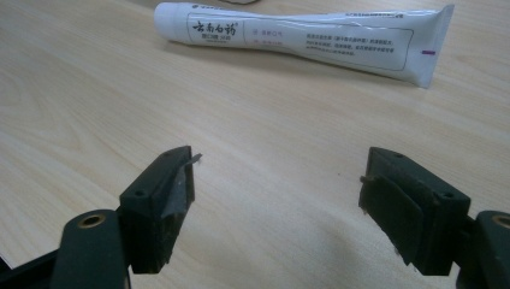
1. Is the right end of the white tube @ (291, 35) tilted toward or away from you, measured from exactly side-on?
Toward.
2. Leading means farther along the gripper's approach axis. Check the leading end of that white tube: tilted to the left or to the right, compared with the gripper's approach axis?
Left.
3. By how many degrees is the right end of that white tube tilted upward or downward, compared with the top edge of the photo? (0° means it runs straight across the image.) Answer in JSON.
{"direction": "down", "degrees": 6}
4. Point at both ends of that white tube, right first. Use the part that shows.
(440, 51) and (154, 21)
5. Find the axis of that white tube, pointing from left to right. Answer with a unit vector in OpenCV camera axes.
(0.96, 0.19, -0.22)
